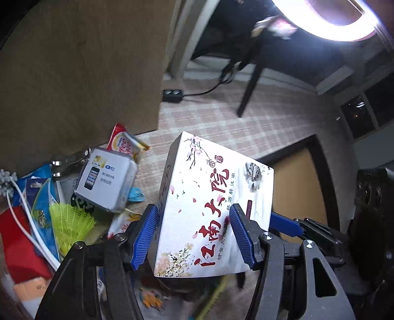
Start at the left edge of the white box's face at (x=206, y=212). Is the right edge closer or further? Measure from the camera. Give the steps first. Normal (right, down, forward): (0.44, -0.20, -0.88)
Result: Further.
